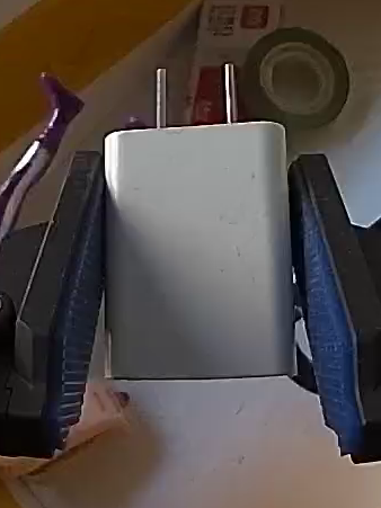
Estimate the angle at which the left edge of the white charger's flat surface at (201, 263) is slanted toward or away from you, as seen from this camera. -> 7° away from me
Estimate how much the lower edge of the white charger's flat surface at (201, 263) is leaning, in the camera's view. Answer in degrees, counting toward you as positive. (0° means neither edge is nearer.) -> 0
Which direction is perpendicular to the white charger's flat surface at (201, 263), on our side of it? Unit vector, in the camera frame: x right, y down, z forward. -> (-0.15, -0.01, -0.99)
